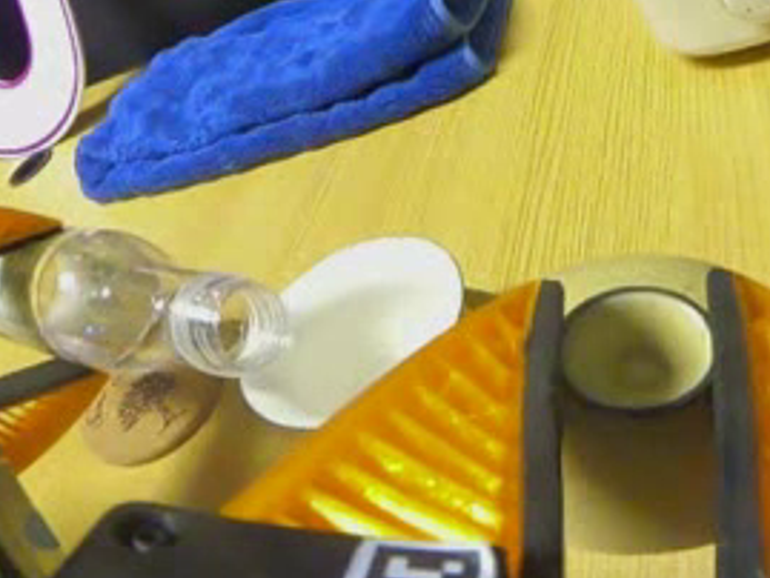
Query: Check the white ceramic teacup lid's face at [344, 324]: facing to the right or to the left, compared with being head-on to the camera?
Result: Left
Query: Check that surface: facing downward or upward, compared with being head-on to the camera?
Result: Up
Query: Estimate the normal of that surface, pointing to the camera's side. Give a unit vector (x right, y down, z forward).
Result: [-0.55, -0.49, -0.68]
